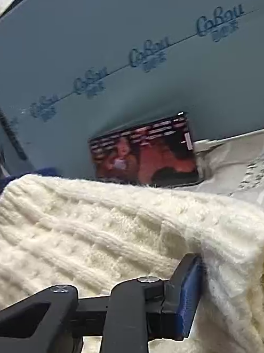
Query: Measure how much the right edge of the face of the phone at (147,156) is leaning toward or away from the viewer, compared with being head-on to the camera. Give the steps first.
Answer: Normal (right, down, forward): (-0.69, 0.19, -0.70)
Result: toward the viewer by 42 deg
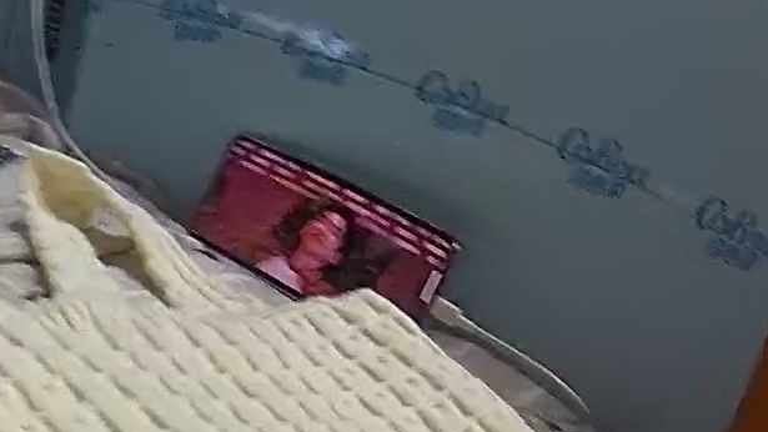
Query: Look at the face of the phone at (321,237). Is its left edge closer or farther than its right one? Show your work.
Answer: Normal (right, down, forward): (-0.32, -0.29, -0.90)
Result: farther
